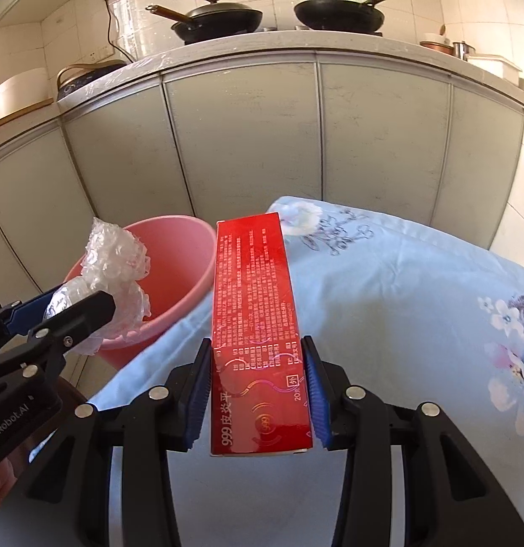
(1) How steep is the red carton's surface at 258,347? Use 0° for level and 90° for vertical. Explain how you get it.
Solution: Normal (right, down, forward): [-0.15, -0.61, -0.78]
Up: [-0.09, -0.72, -0.69]
Result: 9°
